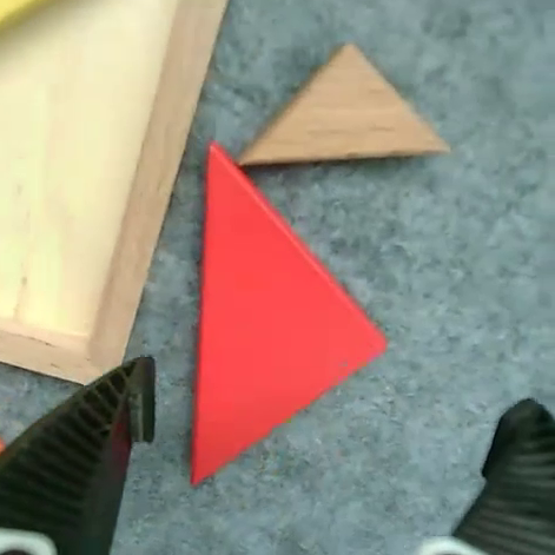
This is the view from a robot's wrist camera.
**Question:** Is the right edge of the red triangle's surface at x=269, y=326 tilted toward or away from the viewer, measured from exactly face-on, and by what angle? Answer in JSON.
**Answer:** {"direction": "away", "degrees": 5}

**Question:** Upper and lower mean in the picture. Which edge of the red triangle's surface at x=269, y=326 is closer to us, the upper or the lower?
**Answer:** the upper edge

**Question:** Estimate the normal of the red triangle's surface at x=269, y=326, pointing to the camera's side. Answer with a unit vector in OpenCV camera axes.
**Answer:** [0.10, 0.32, -0.94]

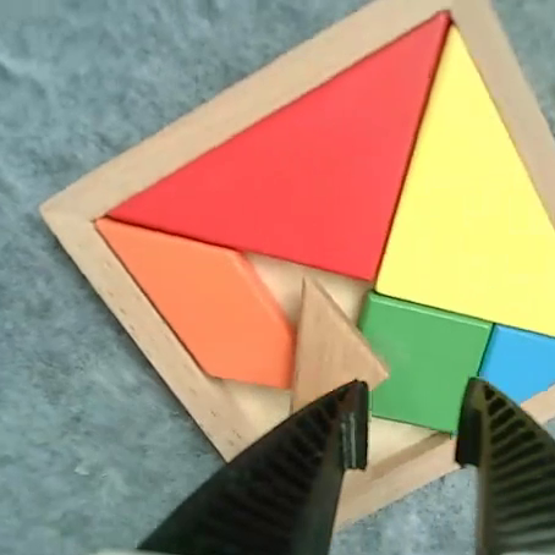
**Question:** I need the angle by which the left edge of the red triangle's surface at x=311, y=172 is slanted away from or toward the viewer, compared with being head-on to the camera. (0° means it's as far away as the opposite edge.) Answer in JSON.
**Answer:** {"direction": "away", "degrees": 7}

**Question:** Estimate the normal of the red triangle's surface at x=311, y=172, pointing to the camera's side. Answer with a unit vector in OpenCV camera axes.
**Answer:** [-0.17, 0.21, -0.96]

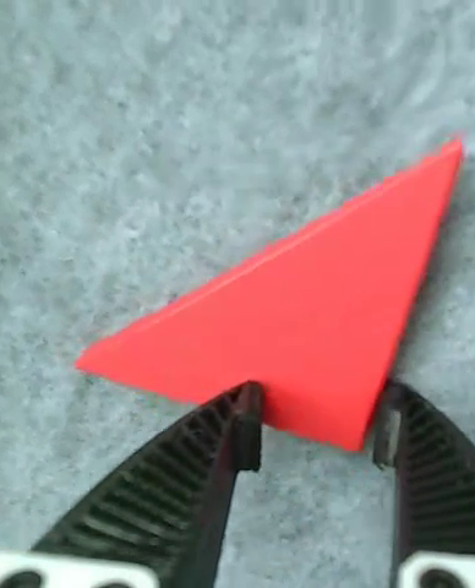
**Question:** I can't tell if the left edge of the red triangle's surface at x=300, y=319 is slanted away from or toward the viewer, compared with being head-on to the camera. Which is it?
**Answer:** away

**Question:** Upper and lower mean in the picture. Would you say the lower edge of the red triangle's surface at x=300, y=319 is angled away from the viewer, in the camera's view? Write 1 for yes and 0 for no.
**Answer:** 1

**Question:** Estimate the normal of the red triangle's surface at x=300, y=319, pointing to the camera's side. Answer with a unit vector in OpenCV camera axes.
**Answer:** [-0.27, 0.31, -0.91]

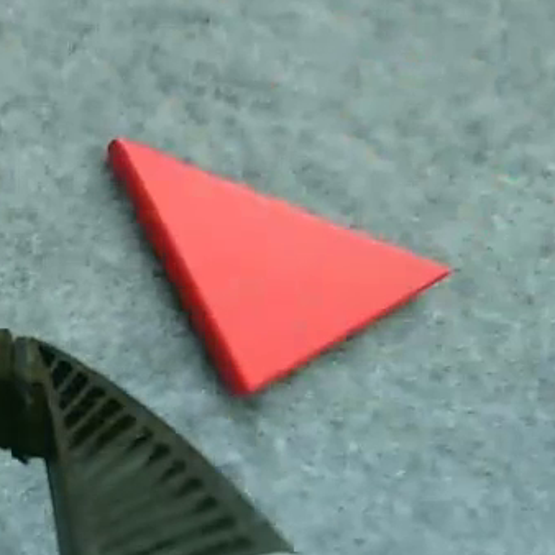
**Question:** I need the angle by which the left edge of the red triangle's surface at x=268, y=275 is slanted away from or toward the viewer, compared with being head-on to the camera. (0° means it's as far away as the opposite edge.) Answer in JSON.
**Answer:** {"direction": "toward", "degrees": 29}

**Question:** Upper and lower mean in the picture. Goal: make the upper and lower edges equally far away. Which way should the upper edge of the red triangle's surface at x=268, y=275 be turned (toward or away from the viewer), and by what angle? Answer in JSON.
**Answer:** {"turn": "toward", "degrees": 14}

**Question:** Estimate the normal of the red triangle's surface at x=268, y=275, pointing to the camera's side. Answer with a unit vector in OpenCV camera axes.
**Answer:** [0.49, -0.20, -0.85]

